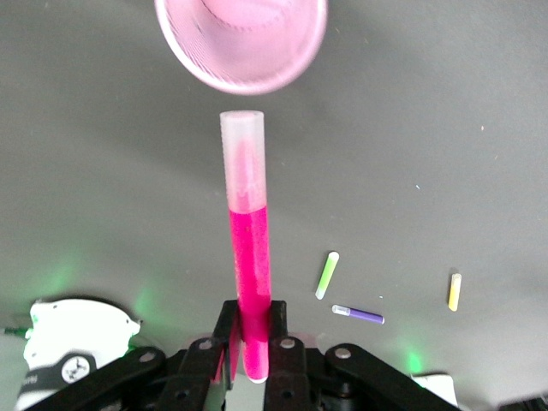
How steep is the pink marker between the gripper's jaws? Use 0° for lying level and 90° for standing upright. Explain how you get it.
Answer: Ends: upper column 242, row 111; lower column 260, row 382
Axis, lower to upper (right, down, forward): x=-0.04, y=-0.93, z=-0.36
Up: x=0.03, y=0.72, z=-0.69
Result: 25°.
